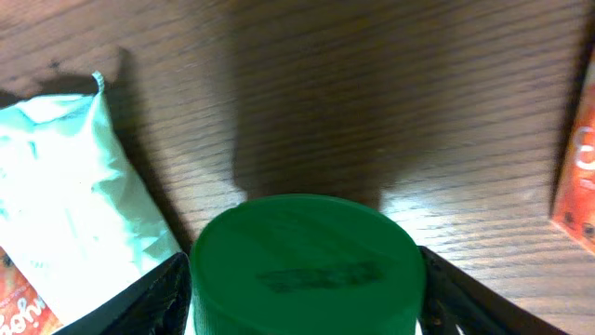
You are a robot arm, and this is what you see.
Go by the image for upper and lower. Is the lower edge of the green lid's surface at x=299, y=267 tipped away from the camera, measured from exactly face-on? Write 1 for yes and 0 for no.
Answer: 0
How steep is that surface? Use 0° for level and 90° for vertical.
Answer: 76°
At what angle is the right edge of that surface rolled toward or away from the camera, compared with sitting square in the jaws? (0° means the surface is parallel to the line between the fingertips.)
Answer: Away by 2°
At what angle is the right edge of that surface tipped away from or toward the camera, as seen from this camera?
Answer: Away by 4°
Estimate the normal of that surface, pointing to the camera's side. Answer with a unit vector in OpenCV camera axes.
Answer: x=0.05, y=-0.83, z=-0.55
